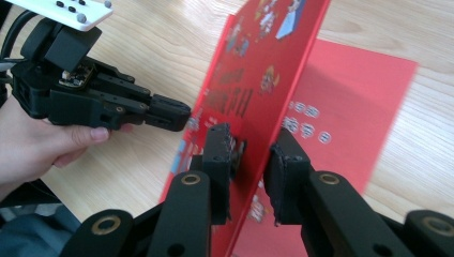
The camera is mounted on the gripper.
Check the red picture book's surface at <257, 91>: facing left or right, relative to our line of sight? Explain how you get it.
Normal (right, down, forward): [-0.89, -0.31, -0.34]
Result: left
